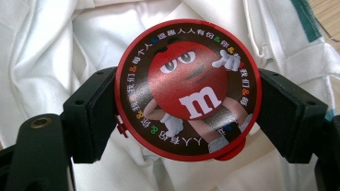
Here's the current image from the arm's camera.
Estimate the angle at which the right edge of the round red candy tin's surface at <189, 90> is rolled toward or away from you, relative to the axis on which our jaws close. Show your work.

Normal (right, down, forward): [-0.01, -0.20, -0.98]
Line between the fingertips: [1.00, 0.00, -0.01]
Result: 0 degrees

